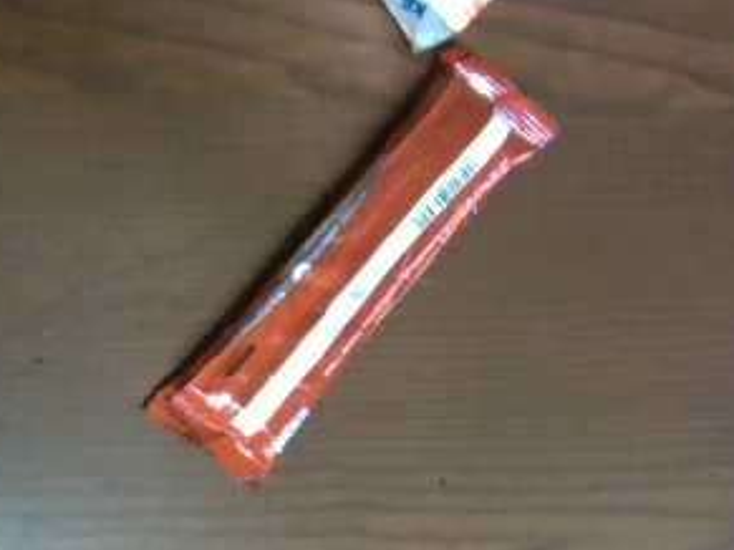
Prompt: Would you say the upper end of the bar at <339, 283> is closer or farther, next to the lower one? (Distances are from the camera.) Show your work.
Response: Ends: upper <514, 82>; lower <193, 453>
Axis, lower to upper (right, down, forward): (0.60, -0.72, 0.35)
Result: Farther

